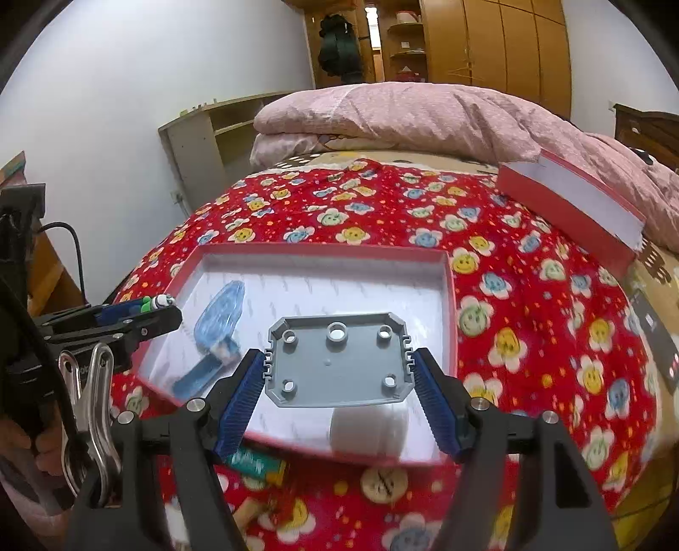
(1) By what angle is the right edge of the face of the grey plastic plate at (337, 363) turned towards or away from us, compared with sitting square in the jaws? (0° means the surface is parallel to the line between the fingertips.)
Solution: 2° towards.
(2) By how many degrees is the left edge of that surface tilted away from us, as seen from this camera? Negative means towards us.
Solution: 2
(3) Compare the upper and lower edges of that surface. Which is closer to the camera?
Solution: Lower.
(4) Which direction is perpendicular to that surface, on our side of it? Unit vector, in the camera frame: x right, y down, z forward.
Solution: (-0.03, -0.63, -0.77)
